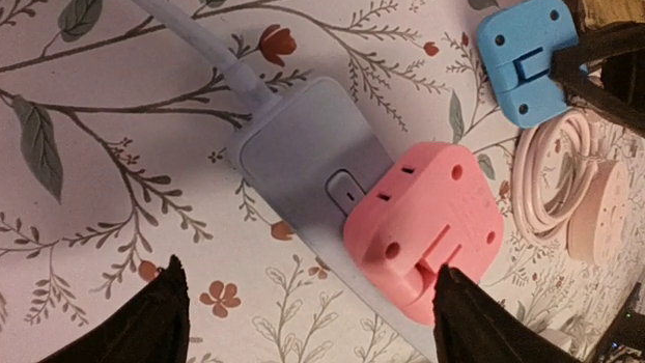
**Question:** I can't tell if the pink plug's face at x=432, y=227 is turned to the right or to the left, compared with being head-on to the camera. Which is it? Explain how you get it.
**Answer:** Normal (right, down, forward): [0.43, 0.18, -0.88]
Result: Right.

